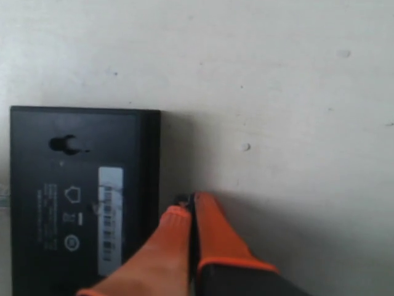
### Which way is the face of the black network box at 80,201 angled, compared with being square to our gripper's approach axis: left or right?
Left

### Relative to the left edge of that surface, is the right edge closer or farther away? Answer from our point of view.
Closer

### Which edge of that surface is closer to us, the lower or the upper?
Upper

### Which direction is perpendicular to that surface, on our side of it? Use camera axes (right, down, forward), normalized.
(-0.15, 0.11, -0.98)

